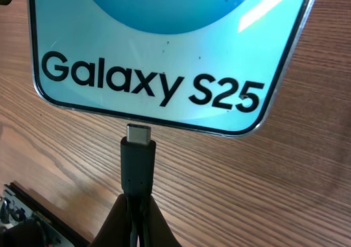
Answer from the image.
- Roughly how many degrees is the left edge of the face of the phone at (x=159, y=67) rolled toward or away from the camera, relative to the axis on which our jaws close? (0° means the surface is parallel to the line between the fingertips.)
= 9° away
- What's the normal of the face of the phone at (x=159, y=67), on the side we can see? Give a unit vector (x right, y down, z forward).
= [0.01, 0.34, -0.94]
